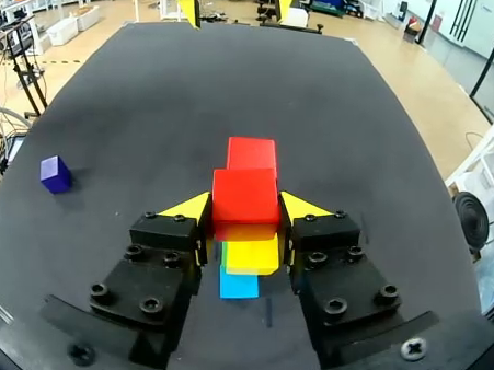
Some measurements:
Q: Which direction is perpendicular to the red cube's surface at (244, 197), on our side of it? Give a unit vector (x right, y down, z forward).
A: [-0.01, -0.52, -0.86]
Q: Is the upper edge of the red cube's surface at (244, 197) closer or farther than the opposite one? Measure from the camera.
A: farther
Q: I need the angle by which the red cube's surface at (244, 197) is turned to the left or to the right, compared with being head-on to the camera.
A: 1 deg to the left
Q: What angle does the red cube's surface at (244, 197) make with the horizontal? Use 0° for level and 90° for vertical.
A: 5 deg
